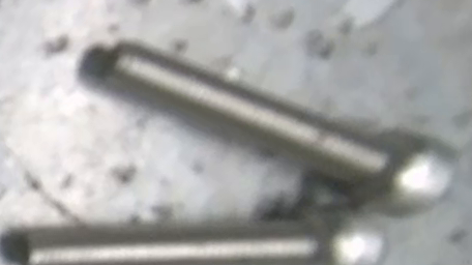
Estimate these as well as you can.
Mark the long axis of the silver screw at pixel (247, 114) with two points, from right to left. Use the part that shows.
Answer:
(445, 192) and (88, 52)
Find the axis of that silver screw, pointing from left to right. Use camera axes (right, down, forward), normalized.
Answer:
(0.77, 0.40, 0.51)
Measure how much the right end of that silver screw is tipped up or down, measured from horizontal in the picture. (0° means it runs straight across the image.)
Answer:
Down by 21°
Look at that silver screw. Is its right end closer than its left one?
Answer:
Nope
